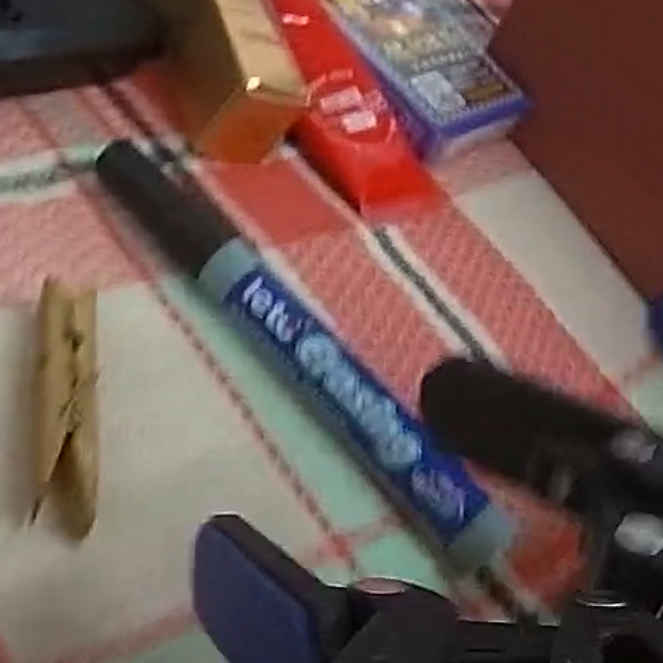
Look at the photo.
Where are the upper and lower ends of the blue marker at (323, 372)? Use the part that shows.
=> (102, 149) and (532, 602)
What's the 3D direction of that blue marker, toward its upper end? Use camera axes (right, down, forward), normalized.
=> x=-0.69, y=-0.69, z=0.23
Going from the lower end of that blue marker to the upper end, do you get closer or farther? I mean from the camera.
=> Farther.
